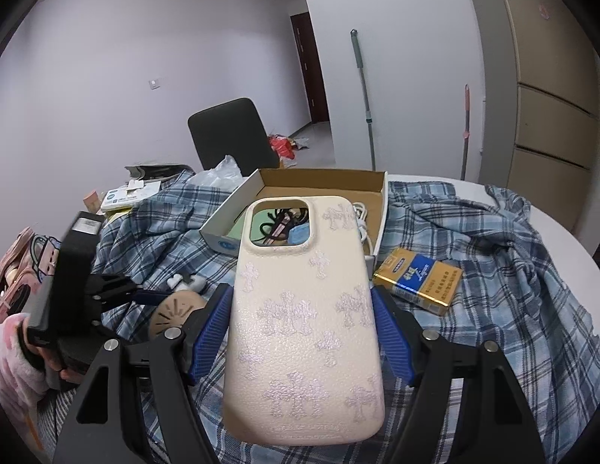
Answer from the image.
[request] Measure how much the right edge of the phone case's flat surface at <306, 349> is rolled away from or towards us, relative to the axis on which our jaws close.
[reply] Towards by 2 degrees
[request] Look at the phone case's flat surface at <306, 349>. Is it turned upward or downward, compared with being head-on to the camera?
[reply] Up
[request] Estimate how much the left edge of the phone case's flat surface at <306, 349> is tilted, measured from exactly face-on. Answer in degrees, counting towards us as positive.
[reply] 0
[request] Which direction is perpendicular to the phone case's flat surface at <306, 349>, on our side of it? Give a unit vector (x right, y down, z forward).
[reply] x=-0.03, y=-0.67, z=-0.74
